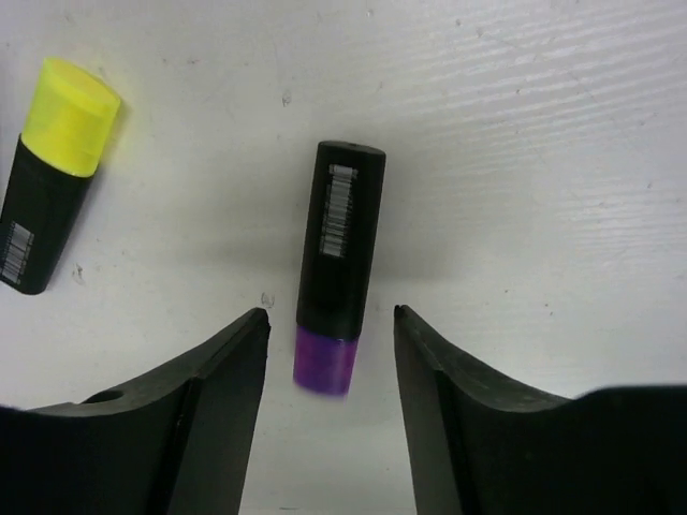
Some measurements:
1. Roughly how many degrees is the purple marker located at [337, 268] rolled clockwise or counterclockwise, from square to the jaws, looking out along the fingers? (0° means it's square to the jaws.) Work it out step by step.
Ends: upper [352, 143]; lower [322, 394]
Axis, lower to upper (right, down, forward): [0.11, -0.93, -0.36]
Fingers: [0.00, -0.76, 0.65]
Result: 8° clockwise
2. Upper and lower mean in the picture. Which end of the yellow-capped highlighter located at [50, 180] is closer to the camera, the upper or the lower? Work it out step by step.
Ends: lower [20, 292]; upper [81, 67]
Axis, upper to lower (right, down, forward): [-0.54, 0.69, 0.47]
Result: the upper end
